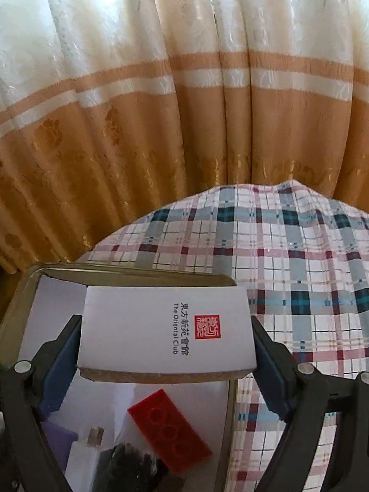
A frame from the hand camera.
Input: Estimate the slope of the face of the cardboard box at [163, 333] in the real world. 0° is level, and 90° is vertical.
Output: 9 degrees
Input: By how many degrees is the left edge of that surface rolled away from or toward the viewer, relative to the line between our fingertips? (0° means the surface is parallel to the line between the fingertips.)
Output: Away from the viewer by 1 degree
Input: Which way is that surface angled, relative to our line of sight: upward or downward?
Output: Upward
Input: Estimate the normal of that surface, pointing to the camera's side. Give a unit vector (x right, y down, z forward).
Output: [0.05, -0.63, -0.77]
